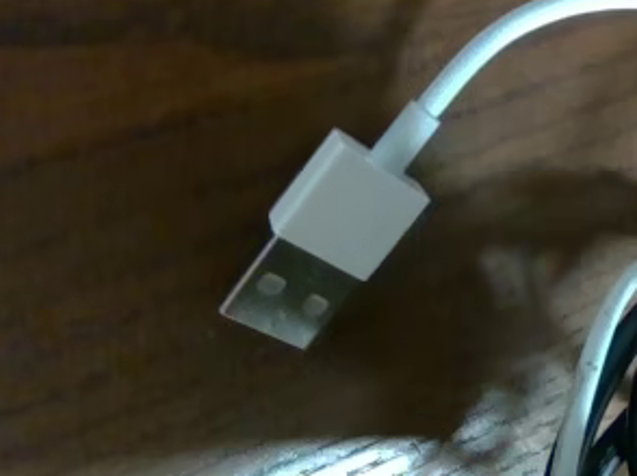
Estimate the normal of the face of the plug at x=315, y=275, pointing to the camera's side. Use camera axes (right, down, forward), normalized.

x=0.09, y=0.43, z=-0.90

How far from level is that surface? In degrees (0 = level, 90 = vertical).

11 degrees

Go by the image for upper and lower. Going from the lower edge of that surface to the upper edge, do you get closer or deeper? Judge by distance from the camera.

closer

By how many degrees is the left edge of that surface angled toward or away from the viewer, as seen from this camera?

6 degrees toward the viewer

